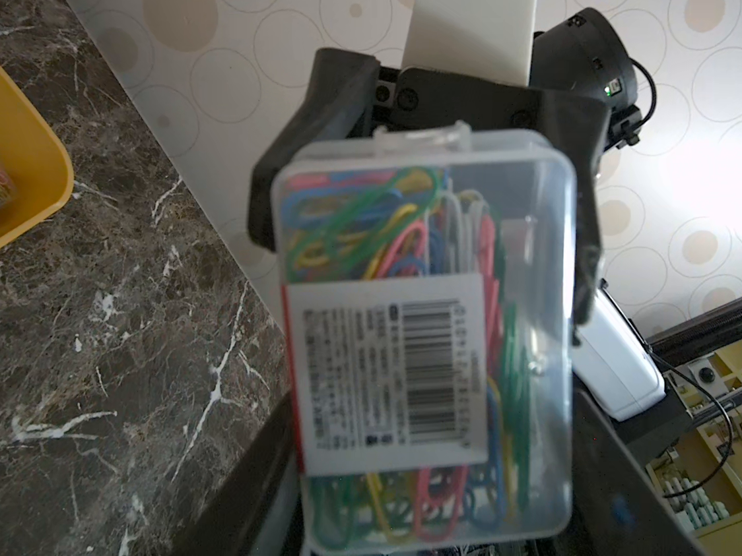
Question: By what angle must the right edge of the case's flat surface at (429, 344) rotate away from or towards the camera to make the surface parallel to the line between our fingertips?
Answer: Turn it 2 deg towards the camera

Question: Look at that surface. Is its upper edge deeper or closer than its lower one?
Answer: Closer

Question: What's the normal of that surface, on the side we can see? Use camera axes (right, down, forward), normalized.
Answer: (-0.10, 0.33, -0.94)

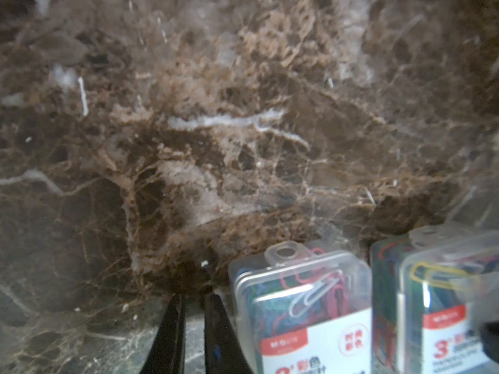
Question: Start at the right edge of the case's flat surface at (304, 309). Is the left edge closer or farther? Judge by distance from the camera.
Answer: Closer

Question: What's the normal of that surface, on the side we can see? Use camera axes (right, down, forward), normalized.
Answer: (0.35, -0.05, -0.94)

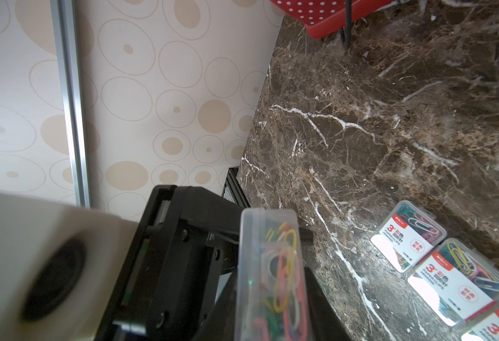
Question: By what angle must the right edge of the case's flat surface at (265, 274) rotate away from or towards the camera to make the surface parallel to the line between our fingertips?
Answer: Turn it 2 deg towards the camera

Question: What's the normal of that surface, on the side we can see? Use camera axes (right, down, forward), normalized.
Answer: (-0.07, -0.54, -0.84)

